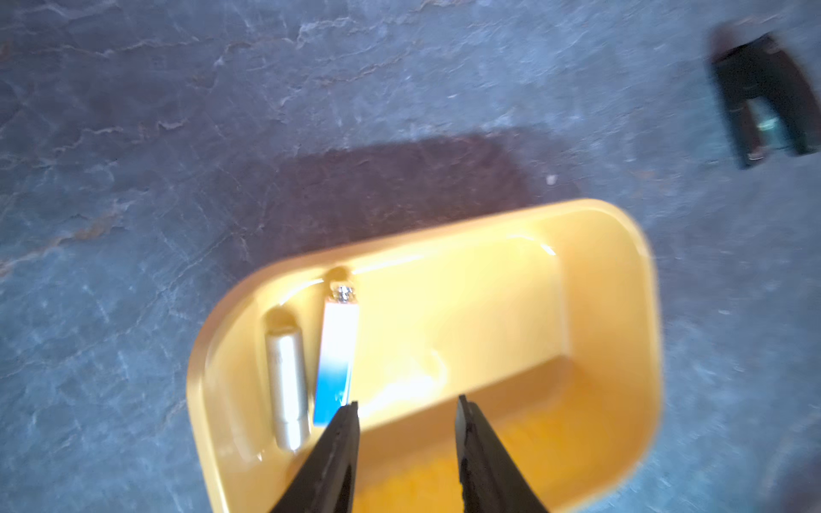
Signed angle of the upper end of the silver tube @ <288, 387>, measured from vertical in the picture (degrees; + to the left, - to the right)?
5
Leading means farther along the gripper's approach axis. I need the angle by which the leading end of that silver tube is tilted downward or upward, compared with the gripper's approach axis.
69° up
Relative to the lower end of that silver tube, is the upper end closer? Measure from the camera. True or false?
true
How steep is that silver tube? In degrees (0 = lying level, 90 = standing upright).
1°
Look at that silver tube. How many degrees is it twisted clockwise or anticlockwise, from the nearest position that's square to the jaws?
2° anticlockwise
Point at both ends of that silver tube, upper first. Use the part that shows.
<283, 330> and <293, 451>
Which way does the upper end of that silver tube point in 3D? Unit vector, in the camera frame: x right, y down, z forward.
(-0.04, -0.99, -0.10)
